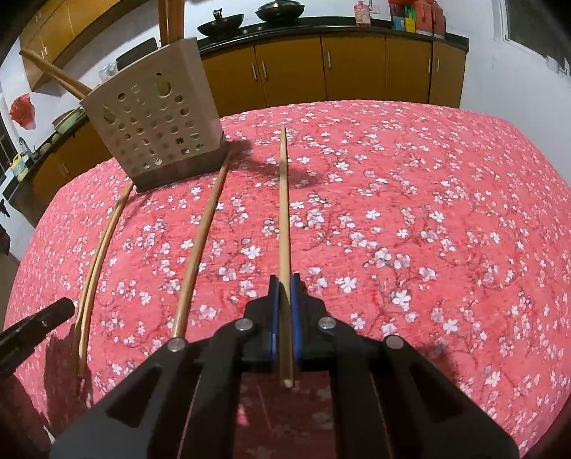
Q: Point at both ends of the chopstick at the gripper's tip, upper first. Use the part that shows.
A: (282, 125) and (286, 388)
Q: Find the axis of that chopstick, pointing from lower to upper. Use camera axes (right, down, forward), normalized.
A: [-0.01, -0.77, 0.64]
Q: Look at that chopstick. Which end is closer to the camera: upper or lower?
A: Lower.
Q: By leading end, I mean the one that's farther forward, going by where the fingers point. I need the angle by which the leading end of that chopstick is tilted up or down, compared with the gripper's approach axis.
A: 35° up.
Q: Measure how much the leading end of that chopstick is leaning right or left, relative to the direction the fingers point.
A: 1° left.
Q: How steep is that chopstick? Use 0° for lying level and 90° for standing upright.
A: 2°.
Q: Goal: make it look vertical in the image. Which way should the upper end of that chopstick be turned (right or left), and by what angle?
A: Turn it 1° right.
